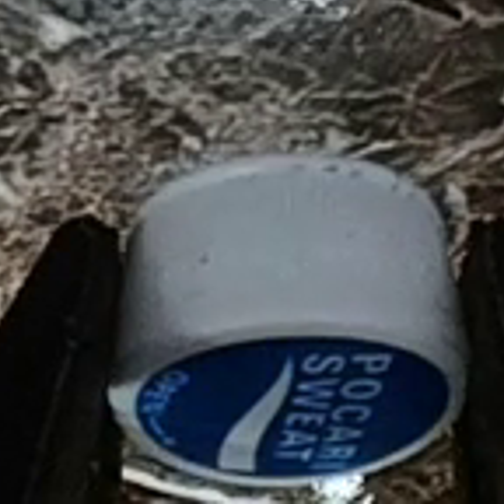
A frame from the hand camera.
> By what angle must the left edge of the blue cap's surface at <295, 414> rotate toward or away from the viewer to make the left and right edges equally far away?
turn it away from the viewer by 5°
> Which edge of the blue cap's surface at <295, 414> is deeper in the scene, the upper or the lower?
the lower edge
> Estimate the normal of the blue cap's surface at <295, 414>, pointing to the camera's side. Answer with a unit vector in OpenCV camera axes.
[0.02, 0.73, -0.68]
